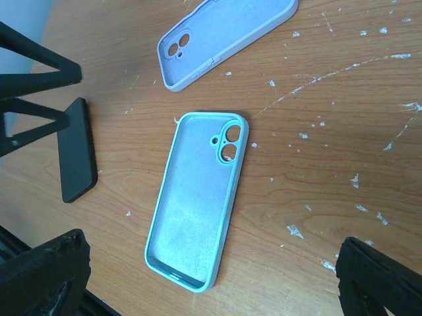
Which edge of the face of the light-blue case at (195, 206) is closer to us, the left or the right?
Right
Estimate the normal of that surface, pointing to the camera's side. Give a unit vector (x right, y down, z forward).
[-0.52, -0.22, -0.82]
